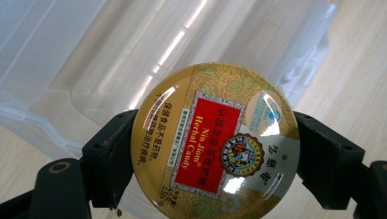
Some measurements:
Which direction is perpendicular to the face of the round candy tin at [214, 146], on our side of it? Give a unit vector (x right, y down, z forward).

[-0.02, 0.01, -1.00]

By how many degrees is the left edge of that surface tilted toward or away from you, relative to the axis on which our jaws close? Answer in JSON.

{"direction": "away", "degrees": 1}

